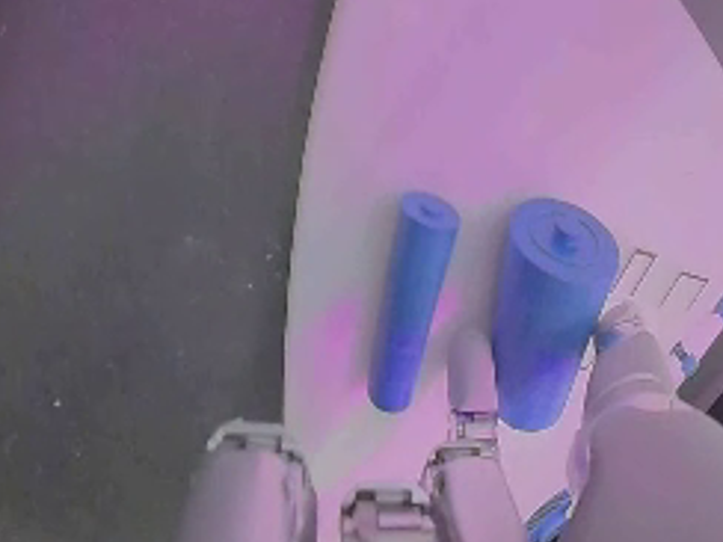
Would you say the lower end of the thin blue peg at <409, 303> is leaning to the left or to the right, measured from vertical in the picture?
left

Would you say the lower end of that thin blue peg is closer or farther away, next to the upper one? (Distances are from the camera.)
farther away

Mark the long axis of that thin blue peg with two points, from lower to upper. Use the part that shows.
<387, 411> and <435, 196>

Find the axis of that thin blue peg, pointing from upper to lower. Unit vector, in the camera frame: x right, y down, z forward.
(-0.15, 0.83, 0.53)

